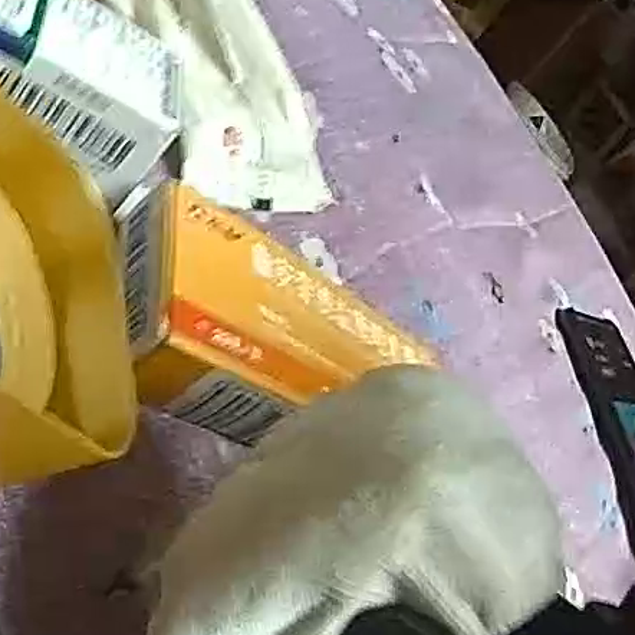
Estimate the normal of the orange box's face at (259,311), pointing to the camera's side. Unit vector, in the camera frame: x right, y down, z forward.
x=0.70, y=-0.49, z=-0.52
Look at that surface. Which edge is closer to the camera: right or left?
Left.
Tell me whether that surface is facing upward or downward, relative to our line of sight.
Up.
